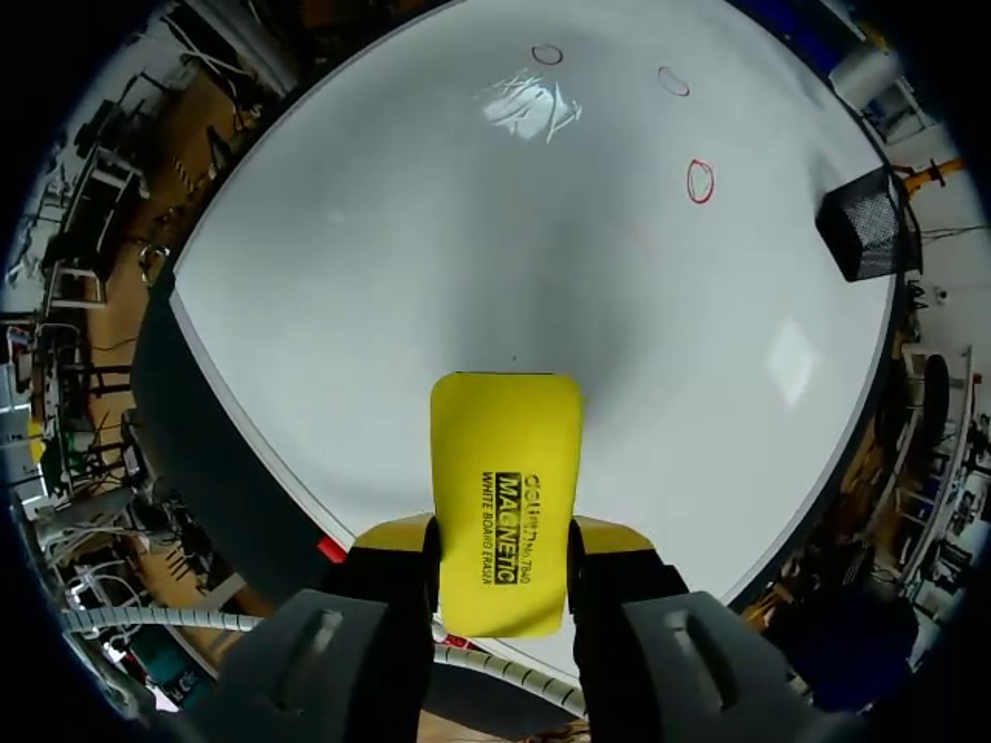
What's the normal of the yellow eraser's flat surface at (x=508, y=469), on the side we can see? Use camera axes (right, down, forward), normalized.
[0.00, -0.11, -0.99]
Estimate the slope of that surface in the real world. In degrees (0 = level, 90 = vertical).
9°.
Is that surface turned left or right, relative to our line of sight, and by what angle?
2° right.
